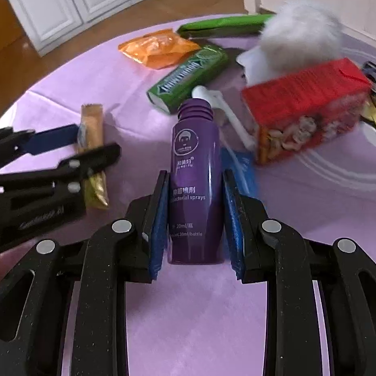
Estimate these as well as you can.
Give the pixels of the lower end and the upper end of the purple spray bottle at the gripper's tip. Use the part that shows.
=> 196,263 and 194,98
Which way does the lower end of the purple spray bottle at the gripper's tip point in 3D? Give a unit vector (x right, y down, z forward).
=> (0.00, 0.96, -0.26)
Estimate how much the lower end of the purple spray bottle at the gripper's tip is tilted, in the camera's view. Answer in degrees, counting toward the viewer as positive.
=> 19
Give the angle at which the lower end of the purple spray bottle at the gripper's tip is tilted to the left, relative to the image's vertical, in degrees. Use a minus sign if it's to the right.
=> -1
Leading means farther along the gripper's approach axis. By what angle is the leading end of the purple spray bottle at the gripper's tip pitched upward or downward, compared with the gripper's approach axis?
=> 44 deg up
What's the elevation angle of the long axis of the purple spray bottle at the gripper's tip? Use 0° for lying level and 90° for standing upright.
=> 9 deg
